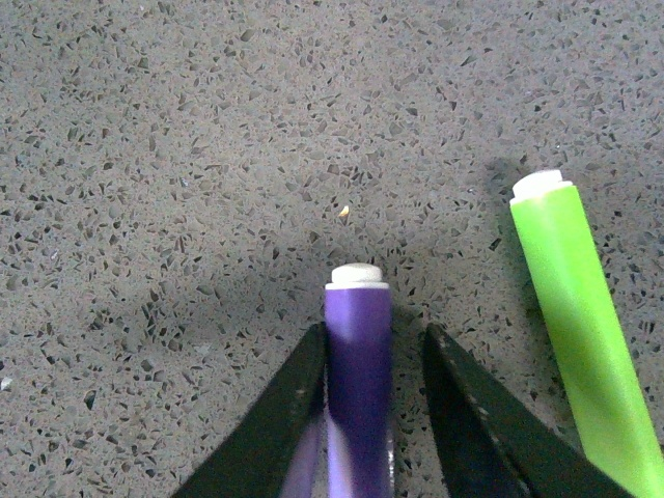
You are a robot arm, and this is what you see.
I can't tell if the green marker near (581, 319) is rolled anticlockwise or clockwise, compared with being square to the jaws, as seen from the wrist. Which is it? Anticlockwise.
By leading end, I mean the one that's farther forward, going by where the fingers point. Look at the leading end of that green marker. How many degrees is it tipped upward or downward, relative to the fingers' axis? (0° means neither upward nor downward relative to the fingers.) Up by 51°.
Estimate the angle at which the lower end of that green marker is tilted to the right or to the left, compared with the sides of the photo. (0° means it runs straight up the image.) Right by 18°.
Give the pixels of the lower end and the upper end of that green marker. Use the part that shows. (640, 497) and (534, 173)
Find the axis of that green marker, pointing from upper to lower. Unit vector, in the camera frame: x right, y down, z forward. x=0.24, y=0.96, z=-0.15
